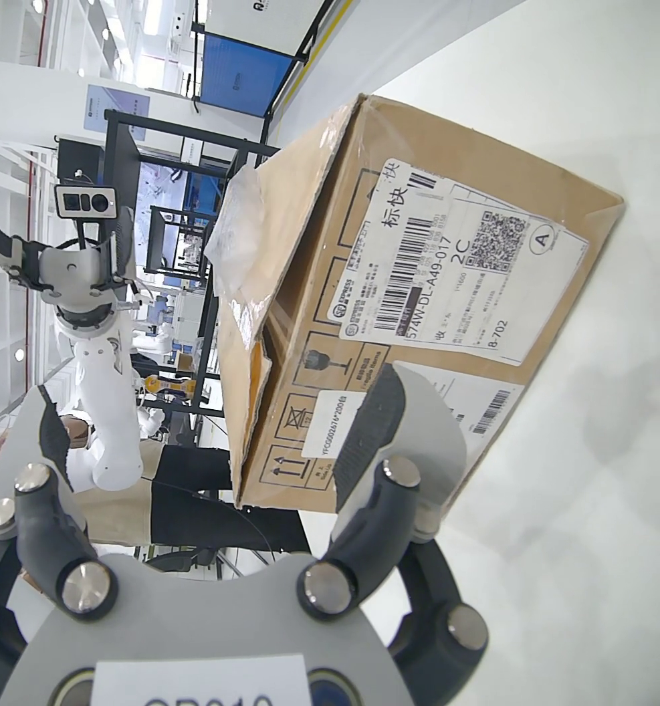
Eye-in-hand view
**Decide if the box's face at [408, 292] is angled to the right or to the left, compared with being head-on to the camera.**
right

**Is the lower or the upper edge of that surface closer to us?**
upper

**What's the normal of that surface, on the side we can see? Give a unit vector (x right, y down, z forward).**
[0.32, 0.42, -0.85]

